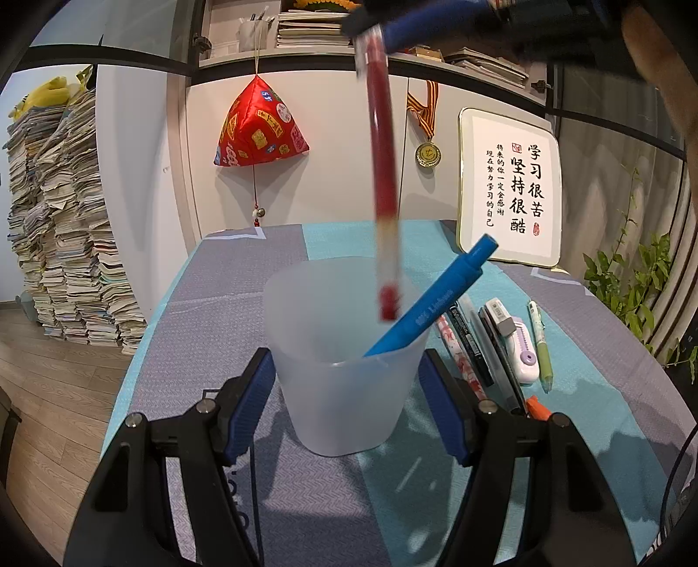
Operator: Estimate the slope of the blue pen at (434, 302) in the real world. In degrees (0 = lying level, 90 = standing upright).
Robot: 62 degrees
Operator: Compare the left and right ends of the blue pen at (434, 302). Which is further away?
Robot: The left end
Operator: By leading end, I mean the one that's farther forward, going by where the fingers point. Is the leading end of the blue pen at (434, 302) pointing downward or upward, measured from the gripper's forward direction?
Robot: Downward
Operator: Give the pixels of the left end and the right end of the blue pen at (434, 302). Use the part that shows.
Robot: (370, 361) and (494, 239)
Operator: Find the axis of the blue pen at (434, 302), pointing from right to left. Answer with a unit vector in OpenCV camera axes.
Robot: [-0.49, 0.67, 0.56]
